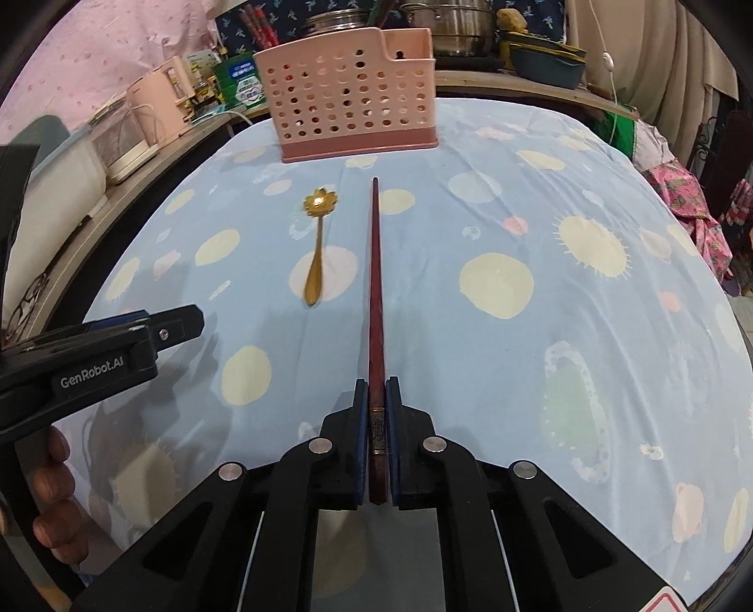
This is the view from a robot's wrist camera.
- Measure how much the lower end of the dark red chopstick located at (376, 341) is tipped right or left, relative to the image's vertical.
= 1 deg right
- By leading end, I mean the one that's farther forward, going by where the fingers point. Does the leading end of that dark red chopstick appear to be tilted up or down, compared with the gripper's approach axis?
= up
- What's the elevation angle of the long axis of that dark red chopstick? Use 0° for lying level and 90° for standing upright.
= 4 deg
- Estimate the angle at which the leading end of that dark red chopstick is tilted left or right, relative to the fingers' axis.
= 1 deg left
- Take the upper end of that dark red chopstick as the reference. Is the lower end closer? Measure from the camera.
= yep
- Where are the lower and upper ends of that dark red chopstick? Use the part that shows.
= (378, 504) and (374, 177)
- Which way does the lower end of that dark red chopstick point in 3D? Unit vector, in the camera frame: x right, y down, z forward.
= (0.01, 0.75, -0.66)
